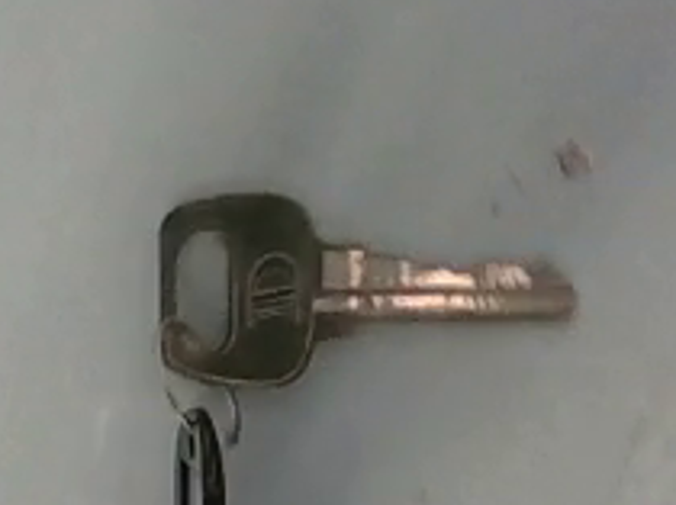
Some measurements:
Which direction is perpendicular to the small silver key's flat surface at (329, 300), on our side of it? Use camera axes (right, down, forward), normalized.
[0.08, 0.07, -0.99]
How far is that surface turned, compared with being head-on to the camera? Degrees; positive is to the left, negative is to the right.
-4
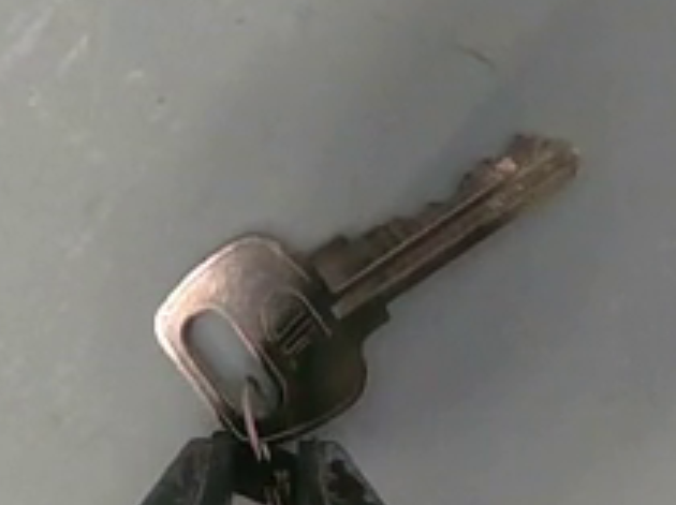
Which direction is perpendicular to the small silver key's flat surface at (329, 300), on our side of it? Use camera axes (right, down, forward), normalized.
[-0.11, 0.06, -0.99]
